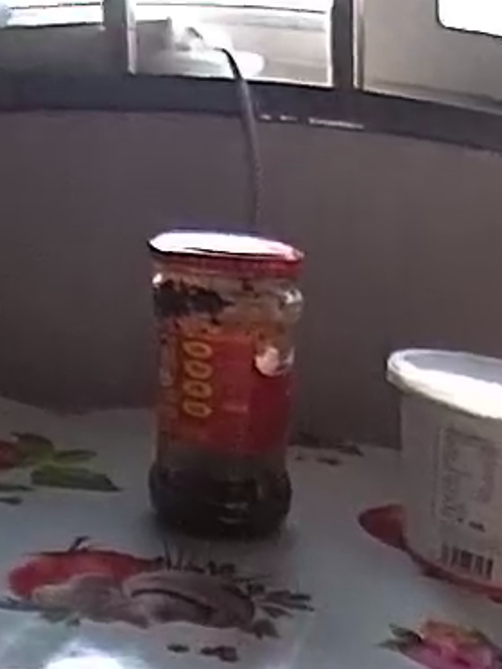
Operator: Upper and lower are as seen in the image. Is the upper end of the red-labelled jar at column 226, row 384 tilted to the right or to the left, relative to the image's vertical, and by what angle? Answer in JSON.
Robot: {"direction": "none", "degrees": 0}
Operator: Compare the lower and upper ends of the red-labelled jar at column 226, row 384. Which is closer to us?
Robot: The upper end
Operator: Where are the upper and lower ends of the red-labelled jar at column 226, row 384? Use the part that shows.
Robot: column 225, row 233 and column 222, row 537
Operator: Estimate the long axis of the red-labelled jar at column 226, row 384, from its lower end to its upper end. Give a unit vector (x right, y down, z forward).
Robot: [0.05, -0.98, -0.19]
